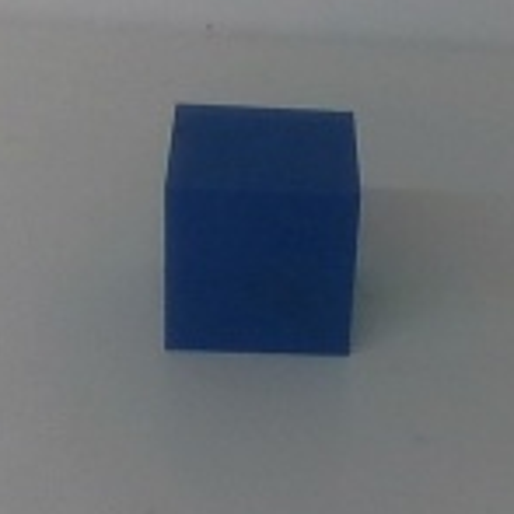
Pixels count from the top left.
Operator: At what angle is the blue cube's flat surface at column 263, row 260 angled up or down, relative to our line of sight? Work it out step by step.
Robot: Normal (right, down, forward): (-0.03, 0.56, -0.82)
Result: down by 35°
